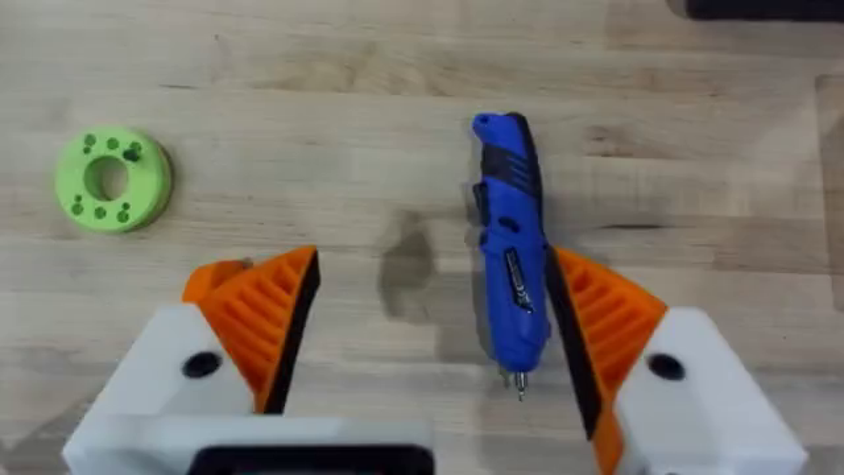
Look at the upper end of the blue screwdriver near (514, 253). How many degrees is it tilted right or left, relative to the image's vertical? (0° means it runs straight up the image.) Left by 4°.
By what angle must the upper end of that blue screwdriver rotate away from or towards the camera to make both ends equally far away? Turn it towards the camera by 1°.
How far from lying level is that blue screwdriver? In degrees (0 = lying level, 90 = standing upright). 3°.
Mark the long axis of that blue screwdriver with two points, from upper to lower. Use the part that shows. (505, 111) and (524, 400)
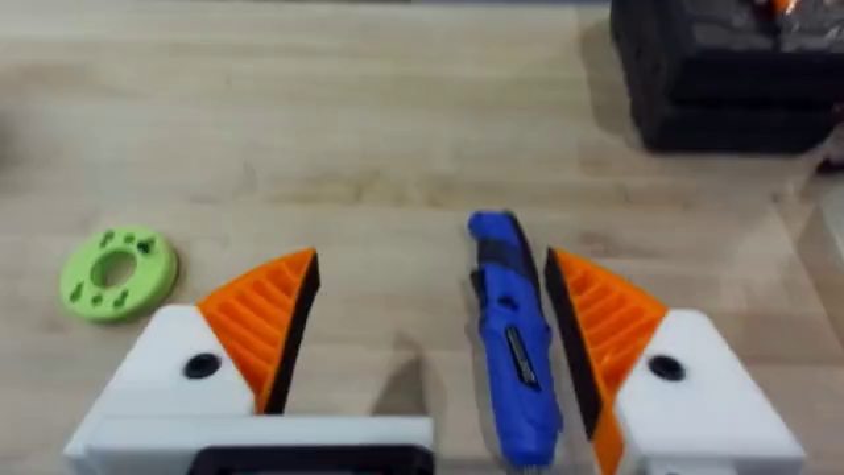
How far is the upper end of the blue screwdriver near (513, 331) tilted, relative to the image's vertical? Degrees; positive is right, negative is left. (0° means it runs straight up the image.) -8
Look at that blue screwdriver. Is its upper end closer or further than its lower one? Further.
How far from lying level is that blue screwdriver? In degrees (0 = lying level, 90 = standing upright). 2°.
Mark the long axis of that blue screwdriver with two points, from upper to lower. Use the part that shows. (495, 208) and (532, 469)
